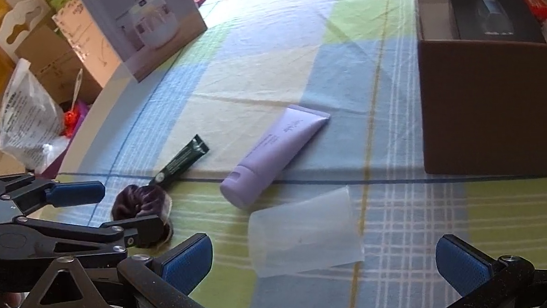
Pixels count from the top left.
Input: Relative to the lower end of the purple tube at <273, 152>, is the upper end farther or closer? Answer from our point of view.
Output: farther
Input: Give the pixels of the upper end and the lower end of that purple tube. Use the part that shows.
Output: <317, 102> and <230, 202>
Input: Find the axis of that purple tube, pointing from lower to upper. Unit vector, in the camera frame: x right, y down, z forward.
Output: [0.56, -0.64, 0.52]
